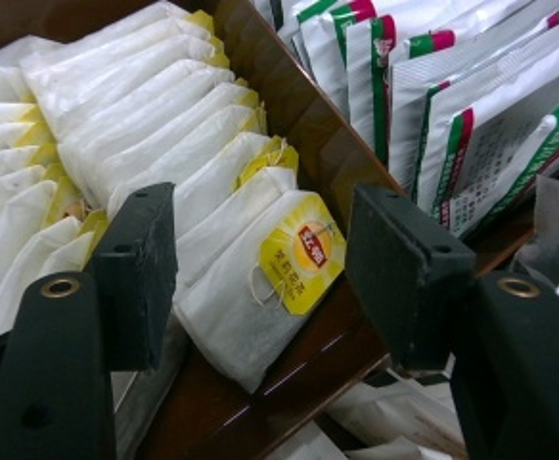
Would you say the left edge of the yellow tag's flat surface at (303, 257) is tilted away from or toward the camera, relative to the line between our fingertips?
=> Toward
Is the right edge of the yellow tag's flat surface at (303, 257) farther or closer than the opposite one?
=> Farther
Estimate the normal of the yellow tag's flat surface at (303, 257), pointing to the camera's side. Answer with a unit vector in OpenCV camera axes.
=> [0.61, -0.04, -0.79]
